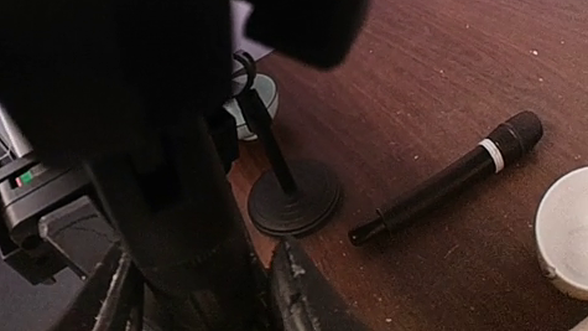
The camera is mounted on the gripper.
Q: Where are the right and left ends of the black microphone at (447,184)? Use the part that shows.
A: (539,120) and (350,239)
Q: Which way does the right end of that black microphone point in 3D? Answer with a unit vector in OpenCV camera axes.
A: [0.90, -0.44, -0.07]
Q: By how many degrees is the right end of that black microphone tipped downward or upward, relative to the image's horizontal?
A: 32 degrees up
